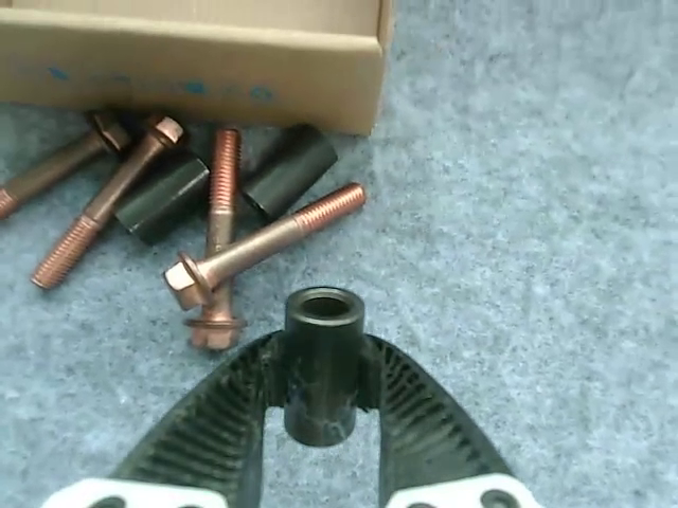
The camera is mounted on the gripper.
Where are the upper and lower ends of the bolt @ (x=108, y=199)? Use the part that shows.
(x=172, y=119) and (x=40, y=286)
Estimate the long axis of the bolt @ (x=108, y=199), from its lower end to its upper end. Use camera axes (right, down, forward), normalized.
[0.59, -0.80, 0.07]
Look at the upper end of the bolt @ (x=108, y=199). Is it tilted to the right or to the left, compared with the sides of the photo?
Right
